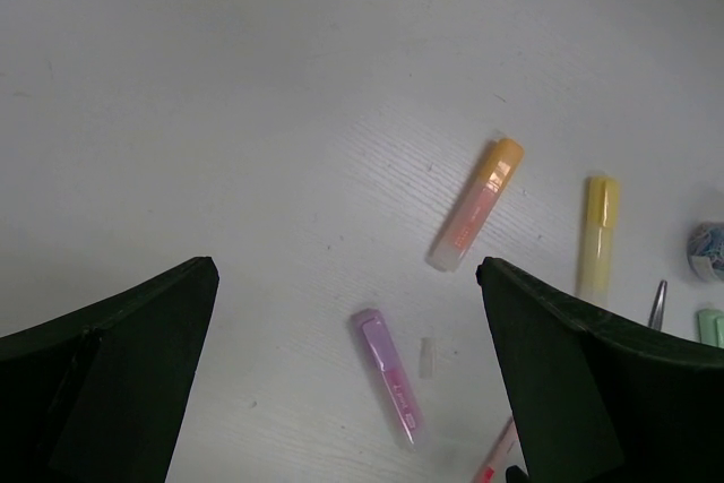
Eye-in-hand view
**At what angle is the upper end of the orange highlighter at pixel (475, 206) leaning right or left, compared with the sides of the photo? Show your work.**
Ends: upper (515, 141); lower (437, 269)
Result: 31° right.

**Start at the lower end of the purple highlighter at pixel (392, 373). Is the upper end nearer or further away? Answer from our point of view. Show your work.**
Ends: upper (365, 310); lower (421, 443)
Axis, lower to upper (right, down, forward): x=-0.37, y=-0.91, z=-0.20
Result: Nearer.

